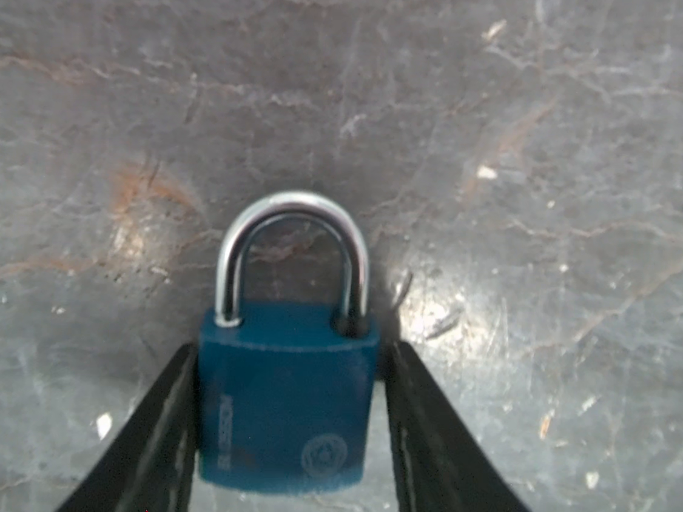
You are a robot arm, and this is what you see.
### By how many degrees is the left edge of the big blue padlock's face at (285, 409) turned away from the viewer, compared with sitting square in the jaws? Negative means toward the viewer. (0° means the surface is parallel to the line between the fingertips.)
-4

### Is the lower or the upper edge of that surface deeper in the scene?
Lower.

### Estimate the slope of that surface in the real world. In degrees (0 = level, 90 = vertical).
7°.

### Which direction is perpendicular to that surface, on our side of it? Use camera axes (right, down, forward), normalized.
x=0.19, y=0.37, z=-0.91

